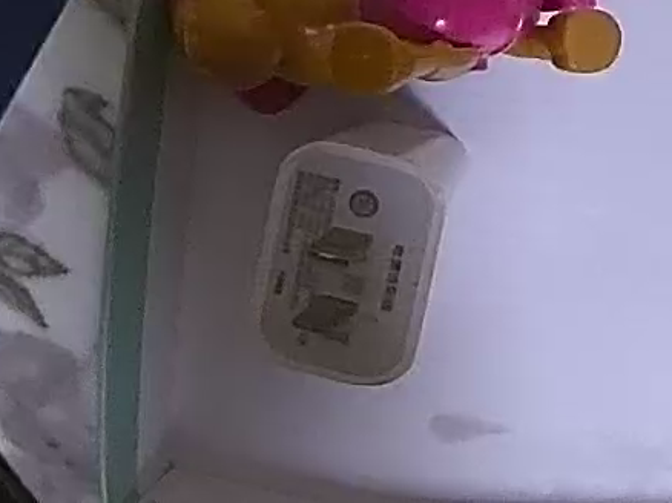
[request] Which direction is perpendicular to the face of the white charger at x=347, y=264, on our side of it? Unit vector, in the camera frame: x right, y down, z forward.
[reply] [-0.24, 0.24, -0.94]
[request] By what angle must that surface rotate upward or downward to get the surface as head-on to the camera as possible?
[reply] turn it up by 15°
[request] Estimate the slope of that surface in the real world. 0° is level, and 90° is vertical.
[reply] 1°
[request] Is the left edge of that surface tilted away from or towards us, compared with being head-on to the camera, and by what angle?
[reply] away by 13°
